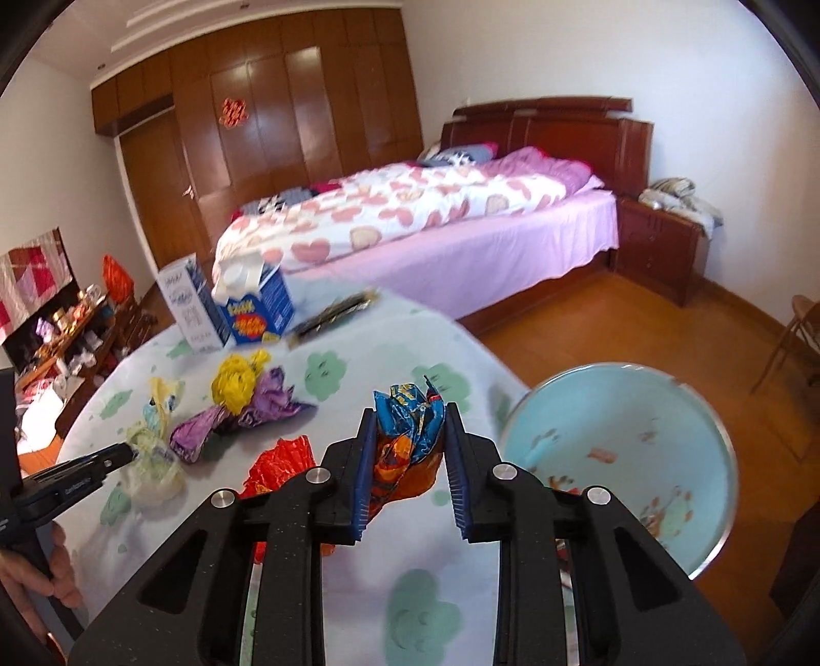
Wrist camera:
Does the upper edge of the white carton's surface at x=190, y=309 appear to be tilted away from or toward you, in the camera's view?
toward
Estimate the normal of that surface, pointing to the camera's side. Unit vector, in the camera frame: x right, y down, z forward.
[0.17, 0.54, -0.83]
